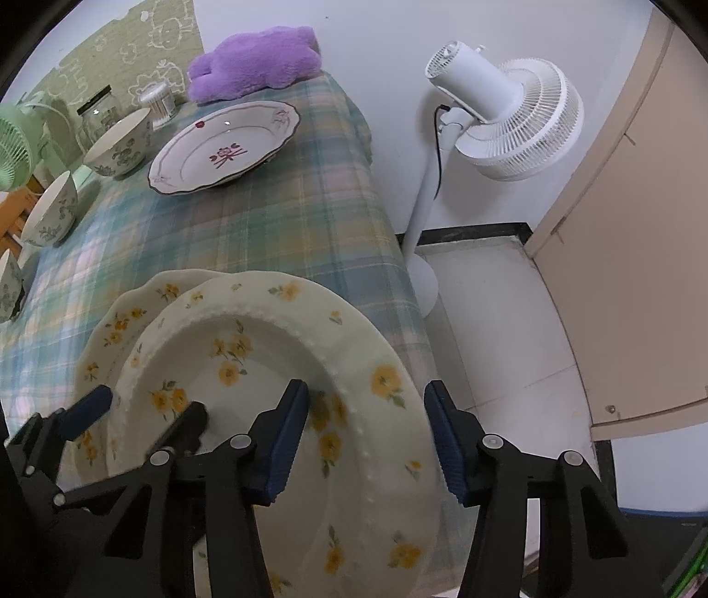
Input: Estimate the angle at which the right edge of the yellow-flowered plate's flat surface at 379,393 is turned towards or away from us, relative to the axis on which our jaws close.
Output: towards by 11 deg
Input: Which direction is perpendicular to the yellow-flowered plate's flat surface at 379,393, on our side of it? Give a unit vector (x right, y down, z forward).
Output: x=-0.22, y=-0.44, z=-0.87
